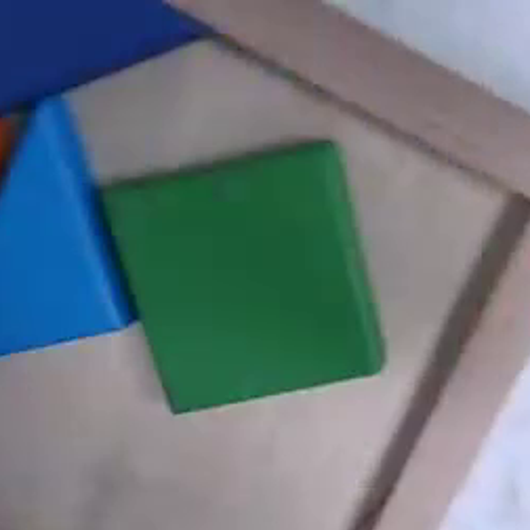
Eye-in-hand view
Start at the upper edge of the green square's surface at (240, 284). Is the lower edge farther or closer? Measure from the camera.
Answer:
farther
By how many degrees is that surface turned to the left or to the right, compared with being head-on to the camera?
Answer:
left by 17°
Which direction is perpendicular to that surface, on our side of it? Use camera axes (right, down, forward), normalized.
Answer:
x=-0.26, y=0.21, z=-0.94
